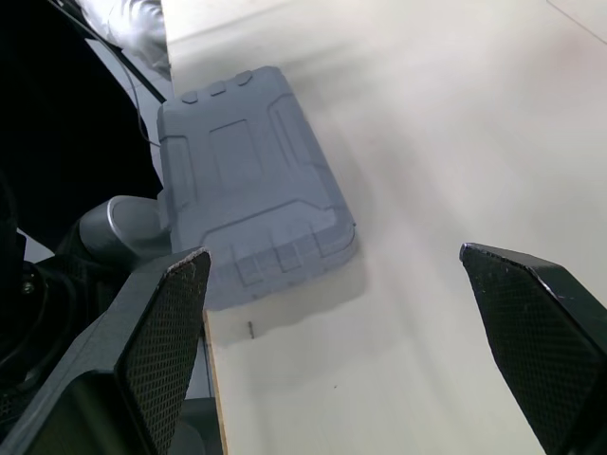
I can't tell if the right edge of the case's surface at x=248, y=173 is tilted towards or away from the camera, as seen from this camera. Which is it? towards
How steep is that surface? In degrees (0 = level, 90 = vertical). 6°
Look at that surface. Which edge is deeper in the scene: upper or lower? upper
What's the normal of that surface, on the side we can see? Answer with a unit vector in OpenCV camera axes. [-0.20, -0.52, -0.83]
